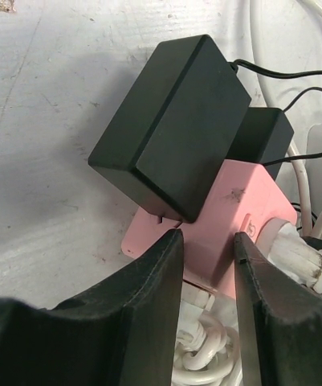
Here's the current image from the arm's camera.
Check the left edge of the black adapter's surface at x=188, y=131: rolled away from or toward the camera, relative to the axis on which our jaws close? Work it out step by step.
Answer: Normal (right, down, forward): x=0.63, y=0.11, z=-0.77
Line between the fingertips: x=0.98, y=0.01, z=-0.18
Result: Toward.
